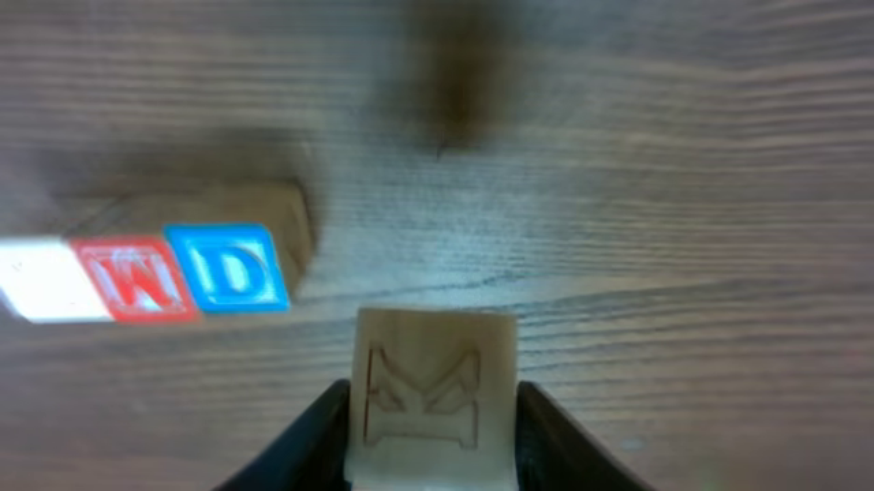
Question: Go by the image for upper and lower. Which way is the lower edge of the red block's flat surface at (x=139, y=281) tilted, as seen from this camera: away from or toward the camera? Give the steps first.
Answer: Normal (right, down, forward): x=-0.05, y=0.47, z=-0.88
Result: Away from the camera

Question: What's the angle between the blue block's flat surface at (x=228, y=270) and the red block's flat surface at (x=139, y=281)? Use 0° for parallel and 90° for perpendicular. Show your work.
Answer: Normal (right, down, forward): x=-0.02, y=0.48, z=-0.88
Other normal: x=-0.05, y=0.47, z=-0.88
Result: 2 deg

